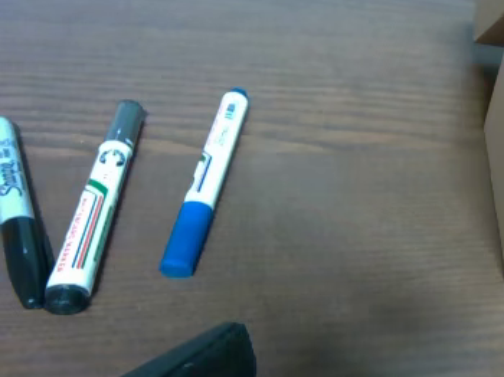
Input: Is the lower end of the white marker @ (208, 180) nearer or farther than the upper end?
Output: nearer
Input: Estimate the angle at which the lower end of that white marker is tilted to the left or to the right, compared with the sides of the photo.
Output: 19 degrees to the left
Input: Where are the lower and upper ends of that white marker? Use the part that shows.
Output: (174, 277) and (240, 88)
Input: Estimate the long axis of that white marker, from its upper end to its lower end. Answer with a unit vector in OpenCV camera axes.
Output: (-0.19, 0.76, -0.62)
